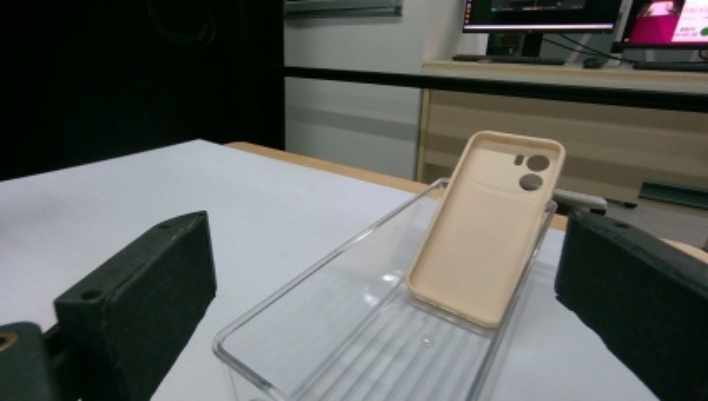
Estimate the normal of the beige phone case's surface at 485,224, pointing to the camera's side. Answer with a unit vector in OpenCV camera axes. [-0.30, -0.54, -0.79]
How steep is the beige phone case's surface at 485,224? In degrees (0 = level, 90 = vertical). 37 degrees
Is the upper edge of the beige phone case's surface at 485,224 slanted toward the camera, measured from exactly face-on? no
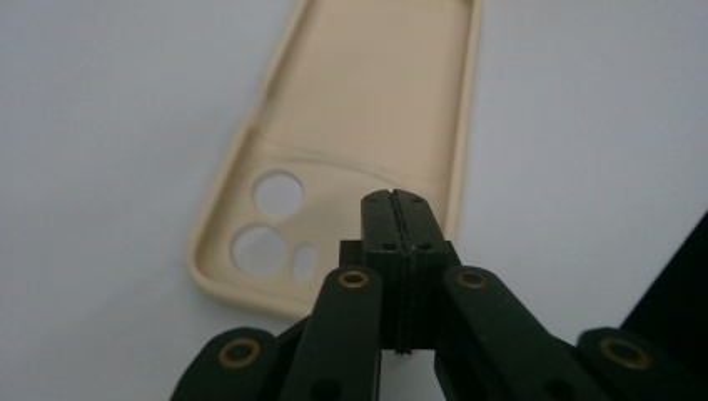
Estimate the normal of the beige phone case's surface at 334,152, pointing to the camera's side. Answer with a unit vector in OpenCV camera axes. [0.07, -0.40, -0.92]
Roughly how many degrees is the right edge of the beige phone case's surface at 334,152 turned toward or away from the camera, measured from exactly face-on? away by 2 degrees
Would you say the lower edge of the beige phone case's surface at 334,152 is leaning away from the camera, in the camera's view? no
